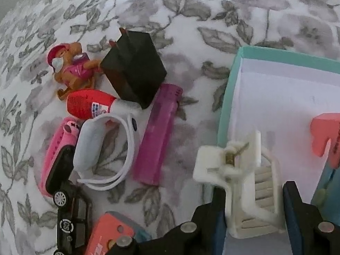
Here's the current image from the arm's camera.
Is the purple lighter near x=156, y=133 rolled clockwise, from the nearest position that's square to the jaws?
yes
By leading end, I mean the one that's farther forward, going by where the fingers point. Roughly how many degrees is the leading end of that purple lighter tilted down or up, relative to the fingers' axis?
53 deg up
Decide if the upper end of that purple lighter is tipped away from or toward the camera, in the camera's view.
away
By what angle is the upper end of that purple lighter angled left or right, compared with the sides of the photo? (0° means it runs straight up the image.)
16 deg right
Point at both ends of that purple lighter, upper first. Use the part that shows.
x=173, y=84 and x=144, y=183
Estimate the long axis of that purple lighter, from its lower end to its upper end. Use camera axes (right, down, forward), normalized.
x=0.27, y=-0.91, z=0.31
